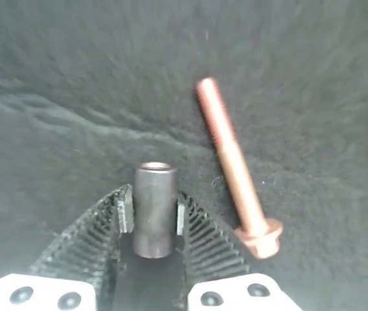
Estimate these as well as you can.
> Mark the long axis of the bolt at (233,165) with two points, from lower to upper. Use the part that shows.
(266,258) and (203,79)
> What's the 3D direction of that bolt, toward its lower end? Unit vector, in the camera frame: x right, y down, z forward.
(0.34, 0.94, 0.04)
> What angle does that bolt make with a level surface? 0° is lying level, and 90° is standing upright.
8°.
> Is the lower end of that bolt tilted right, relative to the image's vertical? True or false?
True.
